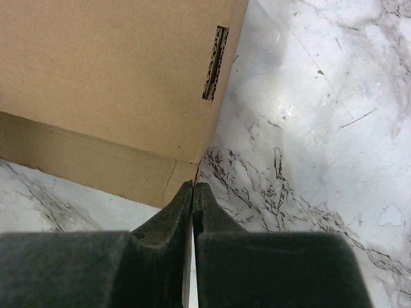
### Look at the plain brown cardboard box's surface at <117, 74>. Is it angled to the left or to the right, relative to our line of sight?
Left

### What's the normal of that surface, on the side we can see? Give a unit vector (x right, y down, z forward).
(-0.16, 0.27, -0.95)

